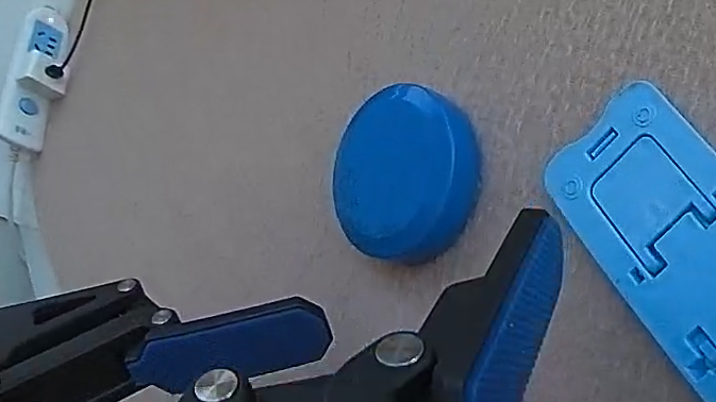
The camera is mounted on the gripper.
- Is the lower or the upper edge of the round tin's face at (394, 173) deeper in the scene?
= upper
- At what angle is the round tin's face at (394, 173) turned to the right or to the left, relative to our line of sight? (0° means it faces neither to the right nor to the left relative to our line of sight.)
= left by 45 degrees
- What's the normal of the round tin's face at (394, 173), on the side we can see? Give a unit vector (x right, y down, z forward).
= x=-0.73, y=-0.17, z=-0.67
